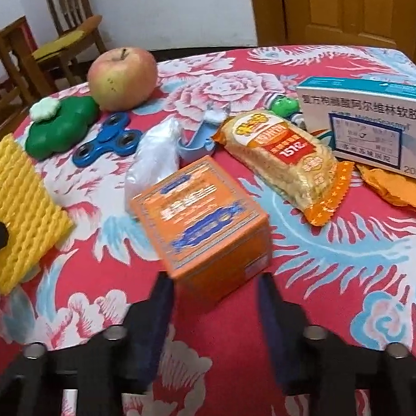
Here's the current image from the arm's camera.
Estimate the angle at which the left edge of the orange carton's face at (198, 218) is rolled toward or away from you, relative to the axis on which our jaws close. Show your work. Normal (right, down, forward): [-0.23, -0.56, -0.80]
Line between the fingertips: [1.00, 0.00, -0.03]
Result: away from me by 12°
